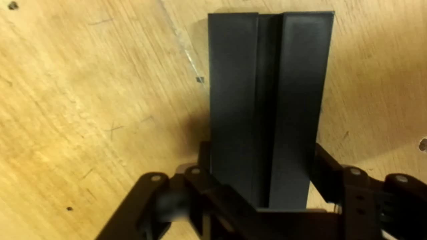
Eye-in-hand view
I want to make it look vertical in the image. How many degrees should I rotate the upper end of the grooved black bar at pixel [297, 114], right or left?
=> turn it 6° left
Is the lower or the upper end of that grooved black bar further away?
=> lower
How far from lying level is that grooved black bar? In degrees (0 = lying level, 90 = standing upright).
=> 0°
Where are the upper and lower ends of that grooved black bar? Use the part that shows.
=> [308, 12] and [287, 211]
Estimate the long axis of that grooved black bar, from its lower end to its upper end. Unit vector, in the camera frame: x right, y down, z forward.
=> [-0.03, -0.93, -0.36]
